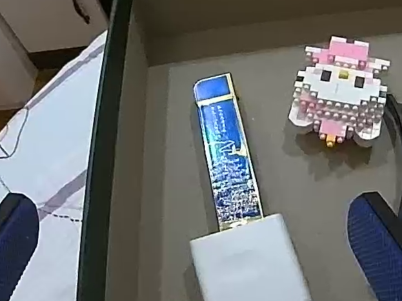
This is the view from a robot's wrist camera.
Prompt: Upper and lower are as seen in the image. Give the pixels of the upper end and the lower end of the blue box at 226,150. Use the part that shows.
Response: 209,76 and 242,225

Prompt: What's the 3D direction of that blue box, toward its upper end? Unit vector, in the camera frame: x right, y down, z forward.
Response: x=-0.16, y=-0.87, z=0.47

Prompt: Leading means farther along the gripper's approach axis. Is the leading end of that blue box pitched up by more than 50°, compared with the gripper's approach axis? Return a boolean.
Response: False

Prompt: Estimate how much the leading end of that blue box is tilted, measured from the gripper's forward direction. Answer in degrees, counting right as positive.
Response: -10

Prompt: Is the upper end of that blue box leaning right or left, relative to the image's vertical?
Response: Left

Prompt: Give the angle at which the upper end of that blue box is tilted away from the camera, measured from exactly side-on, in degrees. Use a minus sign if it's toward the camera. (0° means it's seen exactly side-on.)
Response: 28

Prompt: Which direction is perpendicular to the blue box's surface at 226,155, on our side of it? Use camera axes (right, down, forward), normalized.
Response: x=-0.20, y=-0.43, z=-0.88

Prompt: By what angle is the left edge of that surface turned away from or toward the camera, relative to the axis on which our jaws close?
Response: 13° away

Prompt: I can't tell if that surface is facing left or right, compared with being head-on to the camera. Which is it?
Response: Left

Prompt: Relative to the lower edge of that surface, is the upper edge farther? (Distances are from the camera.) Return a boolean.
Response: True

